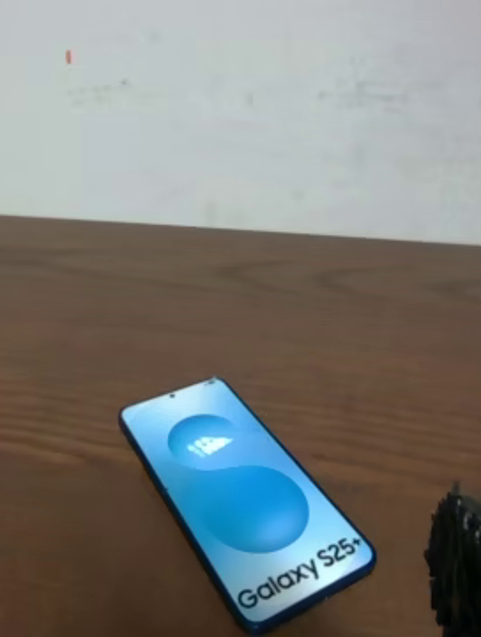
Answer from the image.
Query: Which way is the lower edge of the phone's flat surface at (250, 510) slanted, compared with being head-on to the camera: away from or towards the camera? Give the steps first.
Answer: Normal (right, down, forward): (0.04, -0.85, -0.53)
Result: towards
